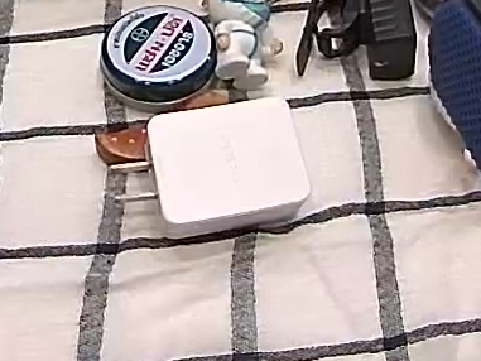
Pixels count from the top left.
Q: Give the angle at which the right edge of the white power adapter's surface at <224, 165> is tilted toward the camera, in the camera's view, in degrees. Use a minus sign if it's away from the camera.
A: -6
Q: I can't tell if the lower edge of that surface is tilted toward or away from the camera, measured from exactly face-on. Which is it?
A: toward the camera
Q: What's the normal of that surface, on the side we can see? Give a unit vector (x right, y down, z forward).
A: [0.12, -0.34, -0.93]
